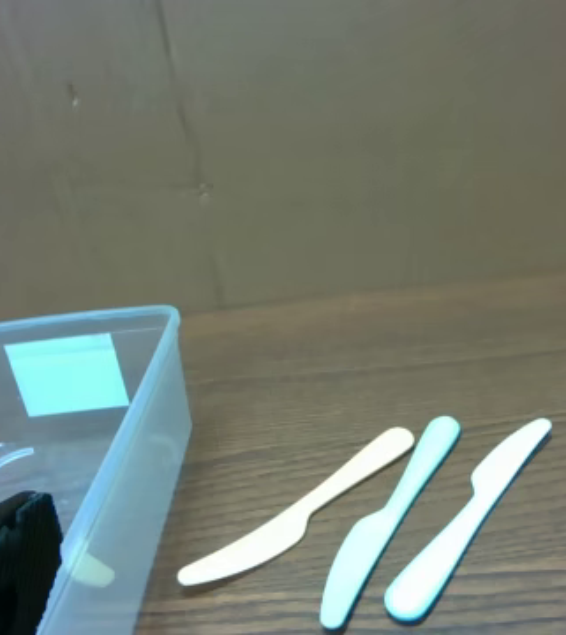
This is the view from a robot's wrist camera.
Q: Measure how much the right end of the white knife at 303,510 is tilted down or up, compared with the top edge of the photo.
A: 37° up
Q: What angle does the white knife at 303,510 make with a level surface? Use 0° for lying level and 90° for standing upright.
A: 0°
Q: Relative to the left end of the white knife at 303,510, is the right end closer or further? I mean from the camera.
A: further
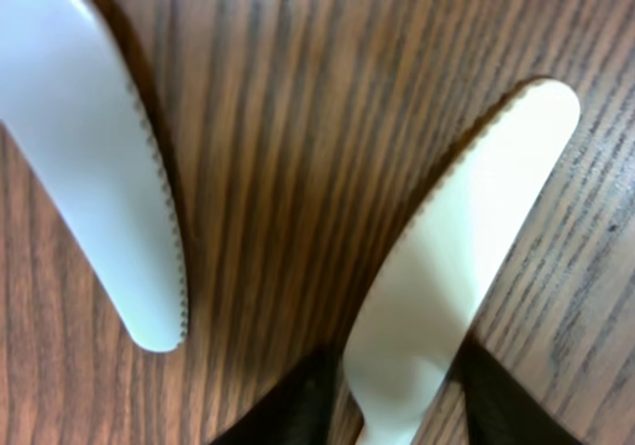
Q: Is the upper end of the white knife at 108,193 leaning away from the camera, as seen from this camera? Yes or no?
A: no
